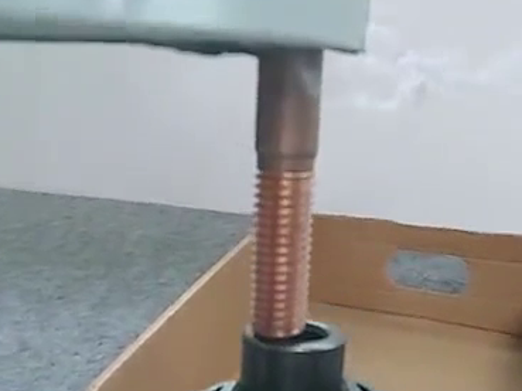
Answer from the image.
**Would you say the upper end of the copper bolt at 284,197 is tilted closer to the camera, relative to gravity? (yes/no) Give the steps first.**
Ends: upper 289,49; lower 278,338
Axis, lower to upper (right, down, forward): (0.04, -0.98, -0.18)
Up: (-0.13, -0.93, -0.35)
Result: No.

